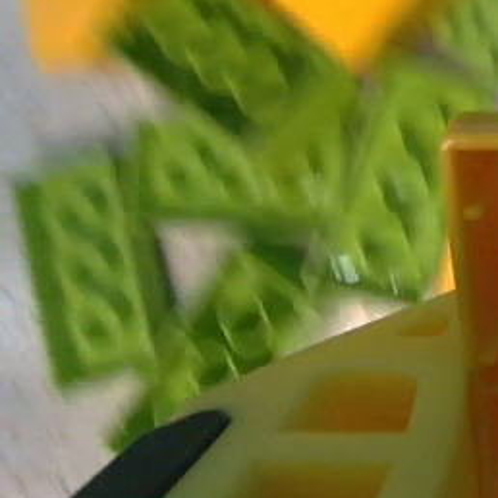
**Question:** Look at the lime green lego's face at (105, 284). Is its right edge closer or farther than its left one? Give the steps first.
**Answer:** Normal (right, down, forward): x=-0.48, y=0.13, z=-0.87
Result: closer

